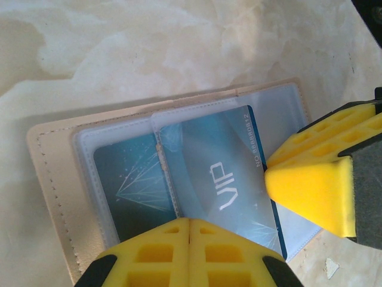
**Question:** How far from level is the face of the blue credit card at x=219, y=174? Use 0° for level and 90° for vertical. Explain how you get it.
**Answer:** Normal (right, down, forward): [0.51, -0.13, -0.85]
Up: [0.52, -0.16, -0.84]
Result: 1°.

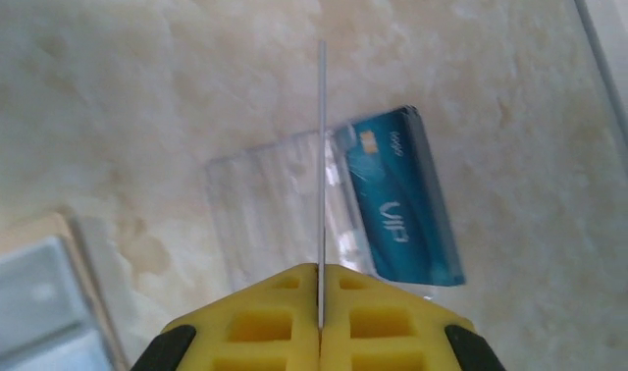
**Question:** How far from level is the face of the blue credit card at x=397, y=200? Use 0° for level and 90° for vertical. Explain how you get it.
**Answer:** Normal (right, down, forward): [-0.69, 0.22, -0.69]
Up: [0.26, -0.01, -0.97]
Result: 61°.

